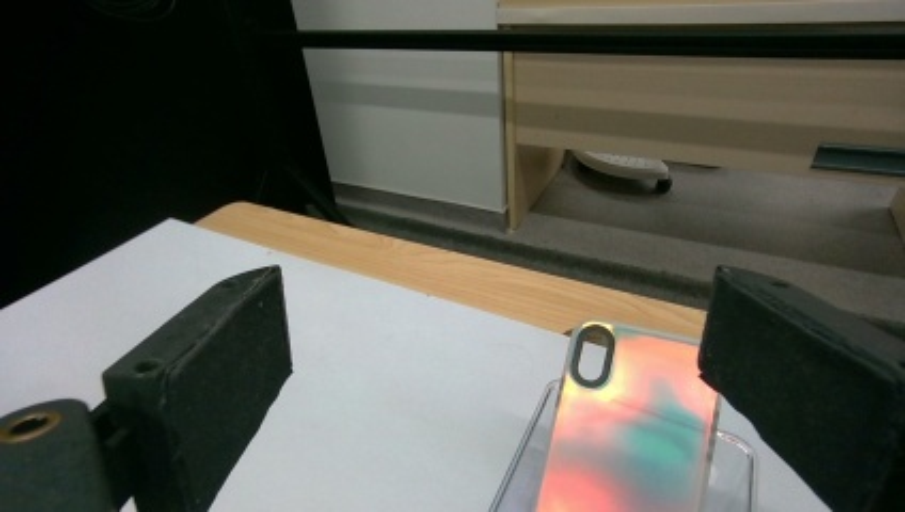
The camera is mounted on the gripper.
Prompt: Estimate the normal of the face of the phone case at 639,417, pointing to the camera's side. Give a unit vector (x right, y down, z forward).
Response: [-0.33, -0.29, -0.90]

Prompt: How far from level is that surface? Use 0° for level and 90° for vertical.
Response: 39 deg

